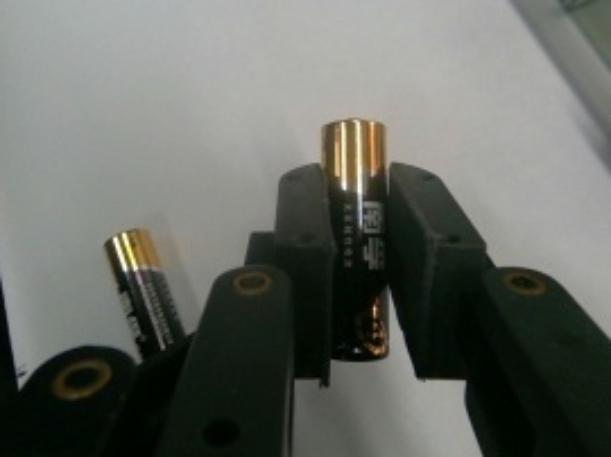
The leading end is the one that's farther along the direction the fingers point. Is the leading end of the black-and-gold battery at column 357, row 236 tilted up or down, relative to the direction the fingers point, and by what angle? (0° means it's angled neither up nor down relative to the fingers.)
Up by 59 deg.
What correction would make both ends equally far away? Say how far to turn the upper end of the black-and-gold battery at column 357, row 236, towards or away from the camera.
Turn it towards the camera by 7 deg.
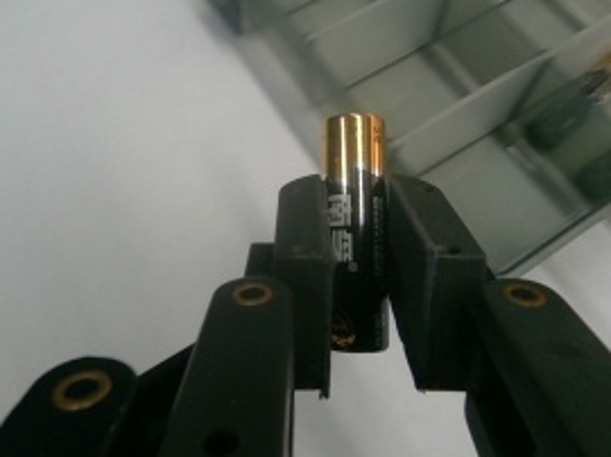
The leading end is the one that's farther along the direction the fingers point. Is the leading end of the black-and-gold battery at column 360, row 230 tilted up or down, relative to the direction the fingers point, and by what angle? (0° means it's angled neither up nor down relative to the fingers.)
Up by 66 deg.
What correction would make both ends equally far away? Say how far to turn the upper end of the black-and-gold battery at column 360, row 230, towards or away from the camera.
Turn it towards the camera by 2 deg.
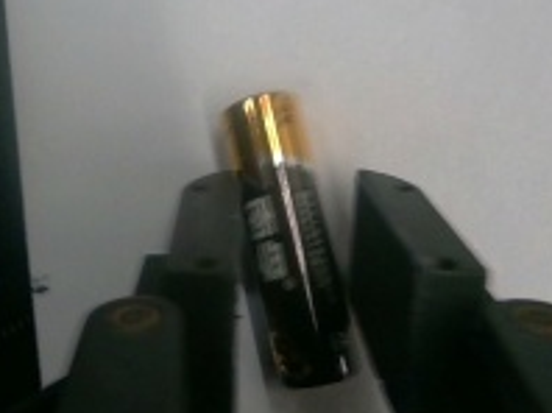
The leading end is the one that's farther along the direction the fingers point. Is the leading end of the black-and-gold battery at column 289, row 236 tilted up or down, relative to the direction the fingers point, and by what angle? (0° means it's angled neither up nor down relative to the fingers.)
Up by 68 deg.
